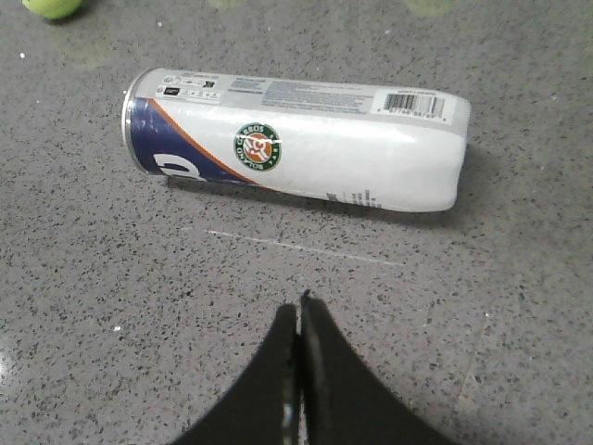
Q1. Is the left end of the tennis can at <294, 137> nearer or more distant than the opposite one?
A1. more distant

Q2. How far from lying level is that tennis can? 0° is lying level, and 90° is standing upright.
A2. 1 degree

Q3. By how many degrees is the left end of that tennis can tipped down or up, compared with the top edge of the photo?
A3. 8 degrees up

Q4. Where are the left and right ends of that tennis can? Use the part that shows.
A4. <122, 111> and <463, 162>

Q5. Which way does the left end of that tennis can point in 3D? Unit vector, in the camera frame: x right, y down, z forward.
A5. [-0.96, -0.19, 0.23]

